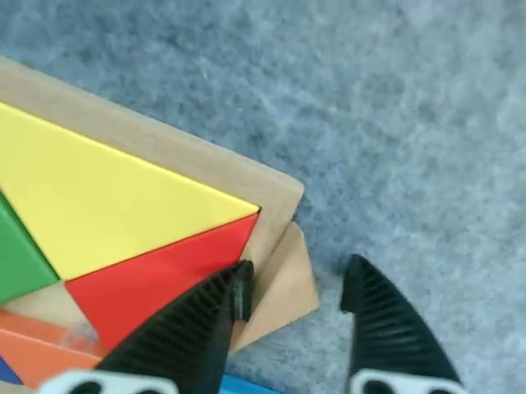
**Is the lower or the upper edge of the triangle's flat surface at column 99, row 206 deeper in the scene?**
Lower.

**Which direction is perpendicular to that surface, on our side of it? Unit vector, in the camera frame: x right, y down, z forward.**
x=-0.04, y=0.35, z=-0.93

